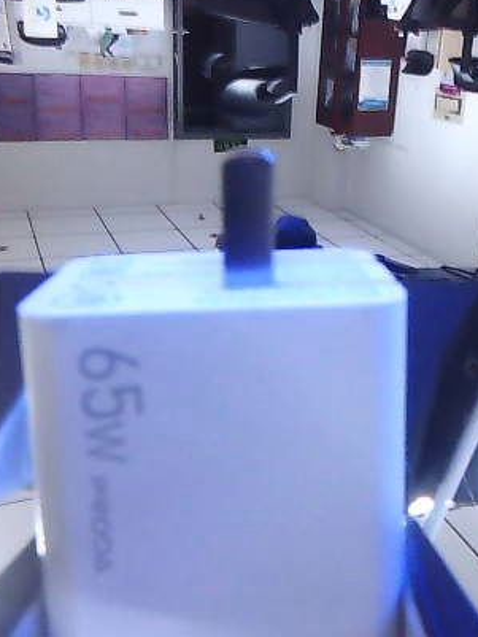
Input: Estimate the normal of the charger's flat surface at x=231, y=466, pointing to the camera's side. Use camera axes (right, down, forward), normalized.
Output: [0.03, 0.23, -0.97]
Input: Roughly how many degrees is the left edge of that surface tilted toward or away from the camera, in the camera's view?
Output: 1° toward the camera
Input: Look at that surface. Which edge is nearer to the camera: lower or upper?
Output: the upper edge
